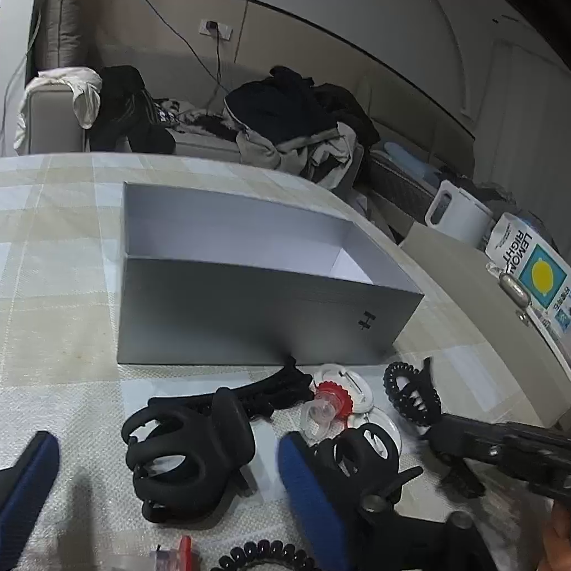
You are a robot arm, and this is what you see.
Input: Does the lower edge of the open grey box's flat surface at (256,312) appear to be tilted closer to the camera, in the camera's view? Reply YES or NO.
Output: NO
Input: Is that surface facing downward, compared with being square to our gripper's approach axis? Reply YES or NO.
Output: YES
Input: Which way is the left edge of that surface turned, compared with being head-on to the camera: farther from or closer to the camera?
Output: Closer
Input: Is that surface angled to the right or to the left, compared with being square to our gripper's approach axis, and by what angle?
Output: Right by 6°
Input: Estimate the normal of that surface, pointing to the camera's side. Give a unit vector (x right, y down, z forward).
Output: [0.34, 0.60, -0.73]
